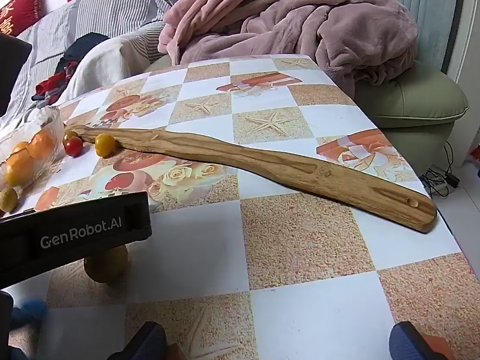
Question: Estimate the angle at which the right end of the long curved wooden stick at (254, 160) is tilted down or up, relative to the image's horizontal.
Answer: 13 degrees down

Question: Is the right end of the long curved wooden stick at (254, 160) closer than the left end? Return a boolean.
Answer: True

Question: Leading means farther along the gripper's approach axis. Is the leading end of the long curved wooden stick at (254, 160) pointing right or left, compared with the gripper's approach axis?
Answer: Left

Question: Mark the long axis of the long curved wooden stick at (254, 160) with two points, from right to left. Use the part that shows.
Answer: (436, 219) and (67, 131)

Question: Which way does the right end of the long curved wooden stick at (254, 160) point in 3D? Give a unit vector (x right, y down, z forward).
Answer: x=0.86, y=0.24, z=-0.44

